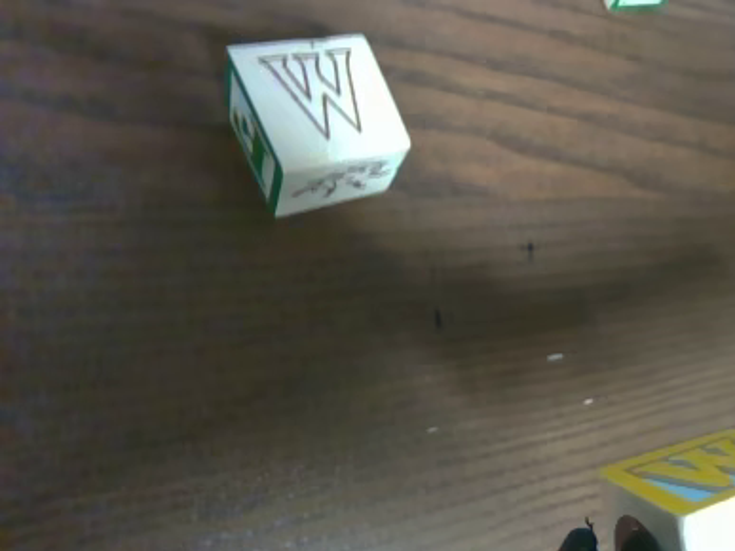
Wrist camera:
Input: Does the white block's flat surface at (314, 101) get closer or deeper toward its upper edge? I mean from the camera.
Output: deeper
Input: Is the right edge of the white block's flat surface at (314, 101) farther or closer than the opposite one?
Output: farther
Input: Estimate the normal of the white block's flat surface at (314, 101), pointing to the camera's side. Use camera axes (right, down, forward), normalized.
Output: [0.19, -0.23, -0.95]
